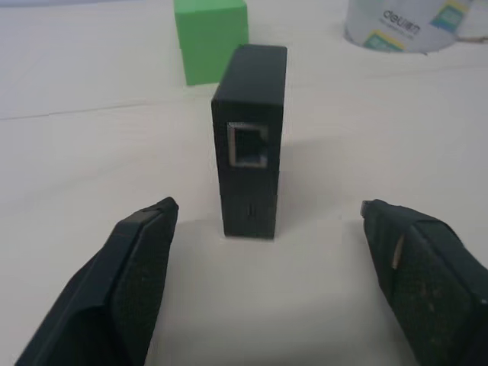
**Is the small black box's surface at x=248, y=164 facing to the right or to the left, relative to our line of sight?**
left

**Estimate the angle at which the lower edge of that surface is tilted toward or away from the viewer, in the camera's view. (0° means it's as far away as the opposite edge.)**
away by 35°

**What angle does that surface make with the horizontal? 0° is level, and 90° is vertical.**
87°

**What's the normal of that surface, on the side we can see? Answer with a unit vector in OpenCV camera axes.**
(-0.16, 0.61, -0.77)

